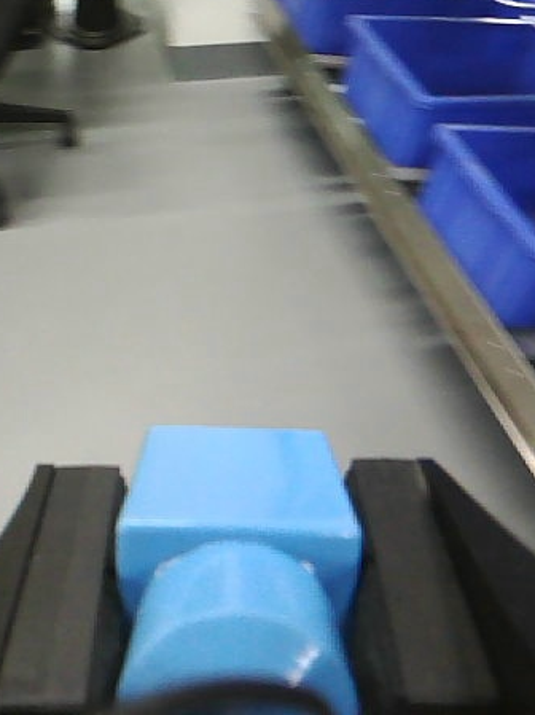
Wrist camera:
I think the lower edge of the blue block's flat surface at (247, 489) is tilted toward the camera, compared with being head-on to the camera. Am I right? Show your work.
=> Normal (right, down, forward): (0.13, -0.88, -0.46)
Result: yes
